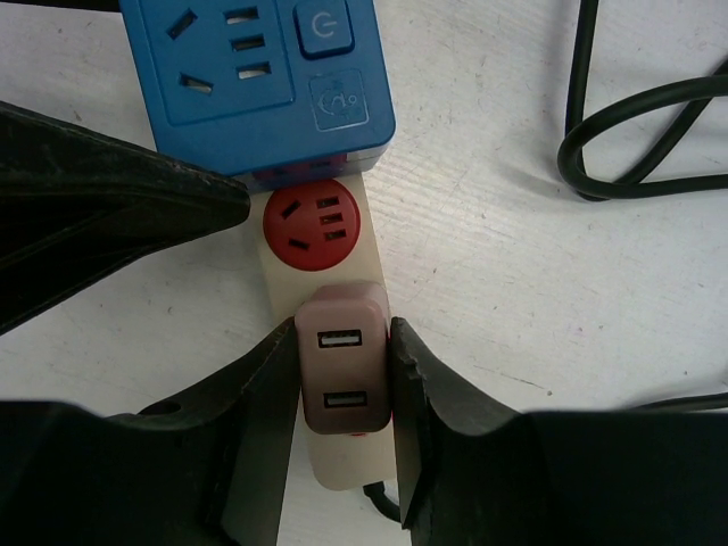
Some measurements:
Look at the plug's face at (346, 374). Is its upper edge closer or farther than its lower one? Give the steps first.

Normal (right, down, forward): [-0.02, 0.11, -0.99]
Result: closer

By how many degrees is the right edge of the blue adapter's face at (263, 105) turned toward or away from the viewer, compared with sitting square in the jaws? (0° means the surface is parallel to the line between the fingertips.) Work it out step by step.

Normal (right, down, forward): [0.06, 0.12, -0.99]
Line between the fingertips: [1.00, 0.01, 0.00]
Result: 3 deg away

